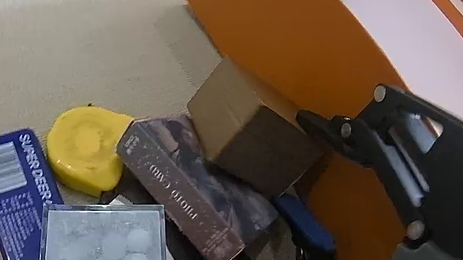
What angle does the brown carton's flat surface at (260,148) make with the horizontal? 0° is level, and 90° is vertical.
69 degrees
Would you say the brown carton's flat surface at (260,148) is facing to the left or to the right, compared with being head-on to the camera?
right
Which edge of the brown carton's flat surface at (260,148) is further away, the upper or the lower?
lower
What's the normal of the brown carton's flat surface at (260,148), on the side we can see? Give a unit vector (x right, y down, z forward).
[0.19, 0.50, -0.84]
